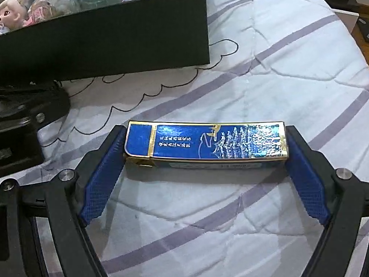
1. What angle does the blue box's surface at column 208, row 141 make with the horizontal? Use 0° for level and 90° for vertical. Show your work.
Normal (right, down, forward): [-0.11, -0.39, -0.92]
Up: [-0.14, -0.38, -0.91]
Result: 2 degrees.
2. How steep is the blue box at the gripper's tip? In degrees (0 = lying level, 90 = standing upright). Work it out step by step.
Ends: left column 125, row 142; right column 287, row 144
Axis, right to left (right, down, forward): [-0.99, -0.03, 0.13]
Up: [-0.14, -0.38, -0.91]
Result: 2 degrees.
